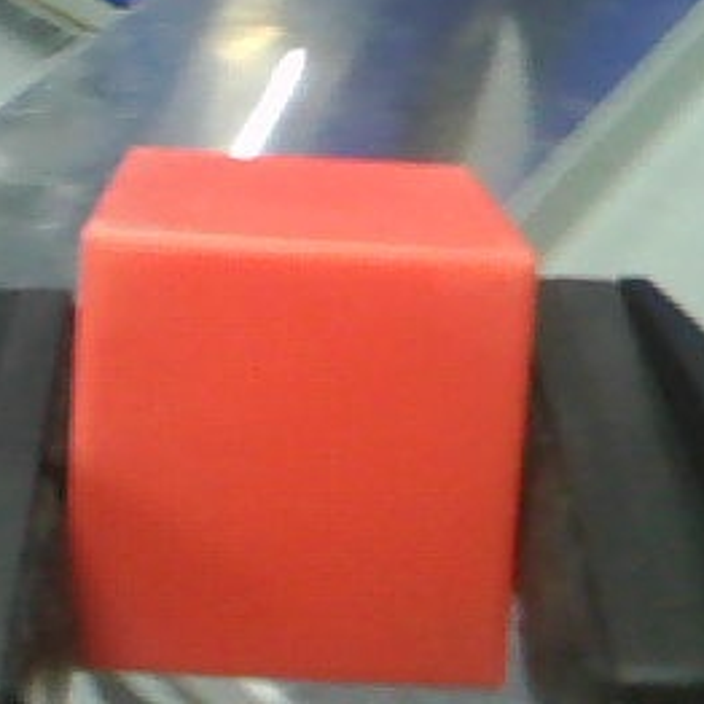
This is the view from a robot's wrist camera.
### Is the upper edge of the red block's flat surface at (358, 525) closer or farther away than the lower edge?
closer

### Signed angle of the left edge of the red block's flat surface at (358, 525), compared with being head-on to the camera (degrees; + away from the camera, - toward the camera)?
-8

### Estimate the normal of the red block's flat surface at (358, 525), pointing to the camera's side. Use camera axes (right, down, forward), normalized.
x=0.11, y=0.50, z=-0.86

